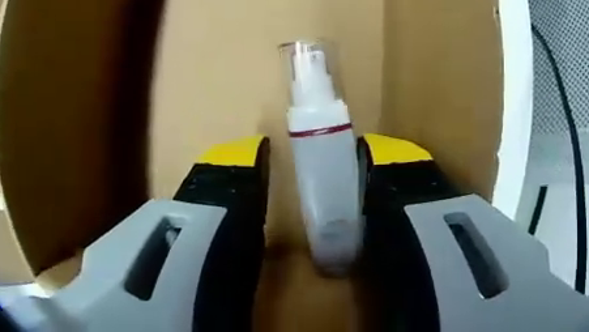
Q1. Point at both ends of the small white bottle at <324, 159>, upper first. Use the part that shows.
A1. <307, 39> and <342, 275>

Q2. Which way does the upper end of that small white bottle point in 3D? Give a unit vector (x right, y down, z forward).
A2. (-0.13, -0.98, -0.13)

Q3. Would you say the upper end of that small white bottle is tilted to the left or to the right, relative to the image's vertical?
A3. Left.

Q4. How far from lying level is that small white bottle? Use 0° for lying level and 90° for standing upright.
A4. 10 degrees.

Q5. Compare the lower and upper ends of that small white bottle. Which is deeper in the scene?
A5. Lower.

